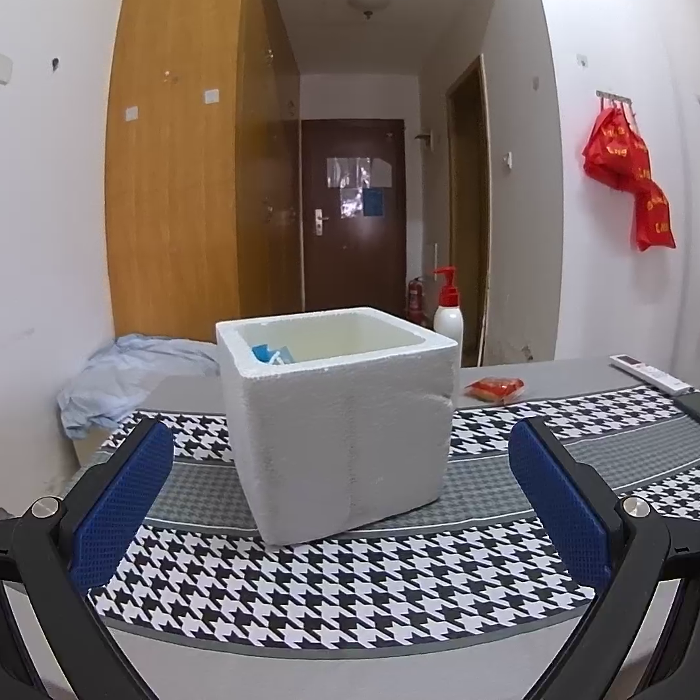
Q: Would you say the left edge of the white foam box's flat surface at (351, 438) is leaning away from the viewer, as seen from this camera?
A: no
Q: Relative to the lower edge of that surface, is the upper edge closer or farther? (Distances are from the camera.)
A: closer
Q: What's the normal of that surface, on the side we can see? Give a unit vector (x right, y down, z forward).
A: (0.42, 0.27, -0.86)
